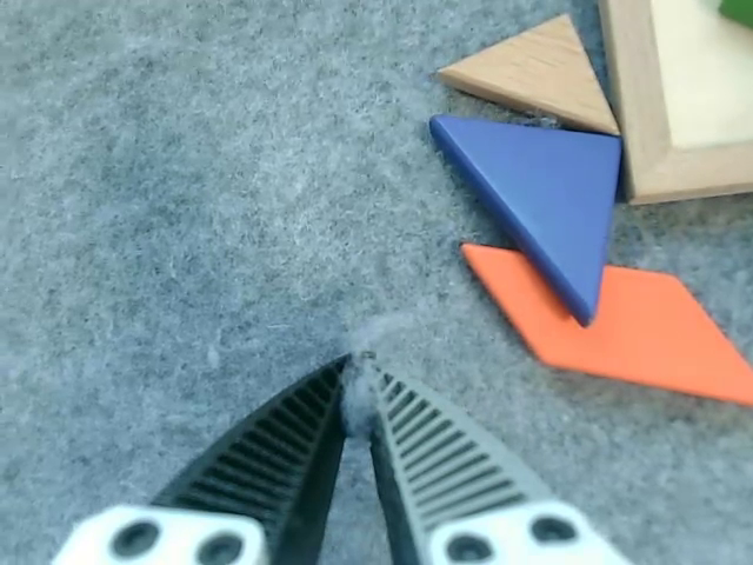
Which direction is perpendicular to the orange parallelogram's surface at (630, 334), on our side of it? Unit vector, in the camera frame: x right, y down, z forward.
x=-0.22, y=-0.15, z=-0.96
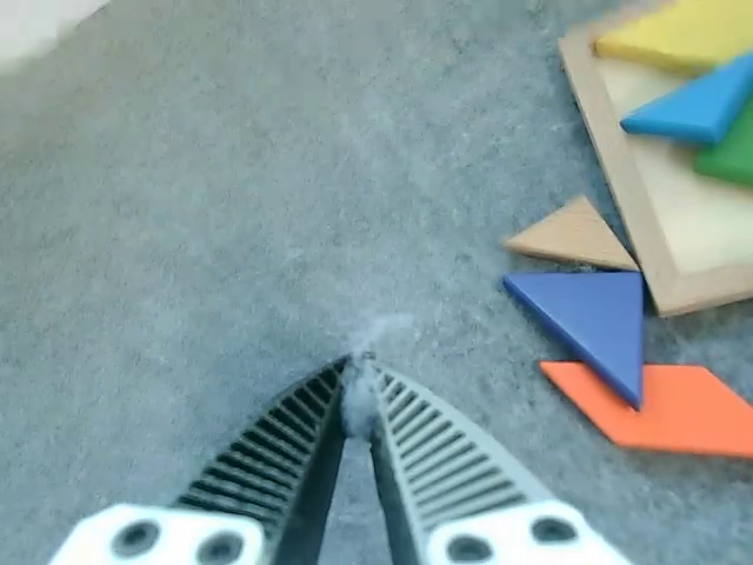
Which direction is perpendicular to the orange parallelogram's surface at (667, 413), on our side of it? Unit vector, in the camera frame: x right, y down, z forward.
x=-0.44, y=-0.34, z=-0.83
